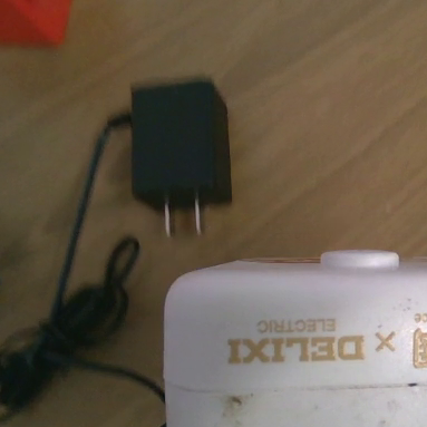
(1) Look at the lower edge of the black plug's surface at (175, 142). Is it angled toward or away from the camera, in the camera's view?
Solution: toward the camera
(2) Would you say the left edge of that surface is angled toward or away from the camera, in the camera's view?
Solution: away from the camera
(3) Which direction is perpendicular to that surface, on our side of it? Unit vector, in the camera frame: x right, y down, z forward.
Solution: [-0.31, -0.30, -0.90]
